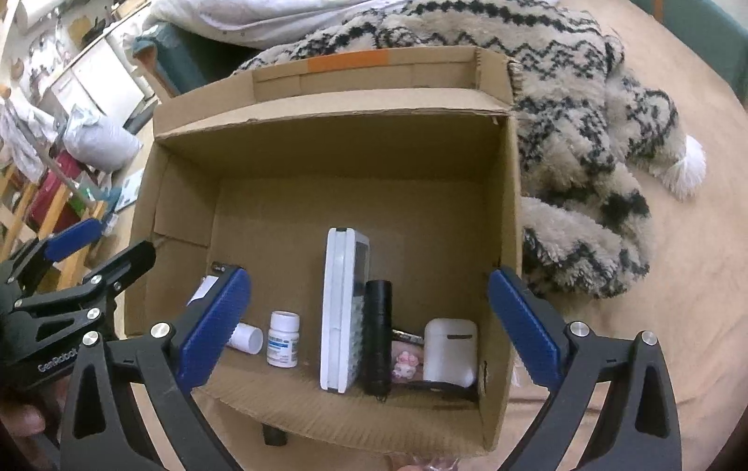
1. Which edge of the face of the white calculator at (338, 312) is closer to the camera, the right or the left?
the right edge
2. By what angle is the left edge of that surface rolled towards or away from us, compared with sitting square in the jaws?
12° away from us
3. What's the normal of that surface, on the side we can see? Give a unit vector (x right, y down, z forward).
[-0.19, -0.14, -0.97]
